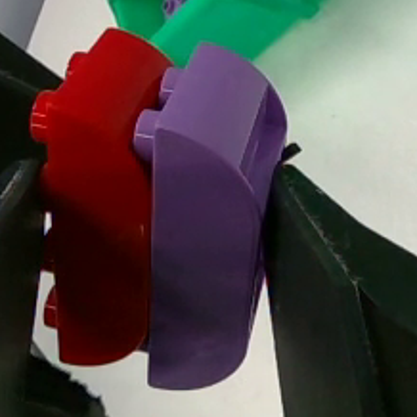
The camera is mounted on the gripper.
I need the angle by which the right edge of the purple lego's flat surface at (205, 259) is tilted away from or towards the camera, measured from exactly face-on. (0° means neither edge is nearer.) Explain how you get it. Normal (right, down, forward): [-0.18, 0.62, -0.76]
Result: 14 deg towards
